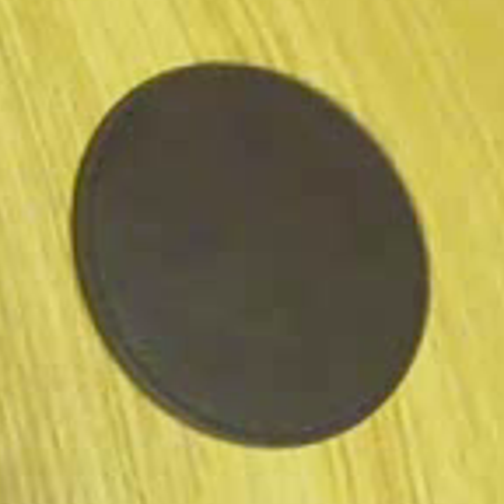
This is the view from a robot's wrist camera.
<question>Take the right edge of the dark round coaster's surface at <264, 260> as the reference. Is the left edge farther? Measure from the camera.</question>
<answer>no</answer>
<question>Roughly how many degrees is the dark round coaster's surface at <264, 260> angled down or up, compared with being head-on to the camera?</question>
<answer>17° up</answer>
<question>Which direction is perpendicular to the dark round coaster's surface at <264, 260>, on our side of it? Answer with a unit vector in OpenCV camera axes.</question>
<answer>[0.51, -0.26, -0.82]</answer>
